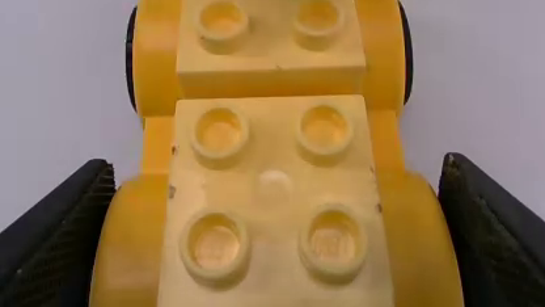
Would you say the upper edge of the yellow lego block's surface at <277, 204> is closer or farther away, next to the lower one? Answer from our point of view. farther away
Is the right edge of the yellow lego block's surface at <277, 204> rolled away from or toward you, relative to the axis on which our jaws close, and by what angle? away by 1°
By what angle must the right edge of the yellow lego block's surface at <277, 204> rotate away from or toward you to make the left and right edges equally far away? turn it toward me by 1°
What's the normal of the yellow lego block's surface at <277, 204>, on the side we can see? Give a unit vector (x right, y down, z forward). [0.01, -0.34, -0.94]
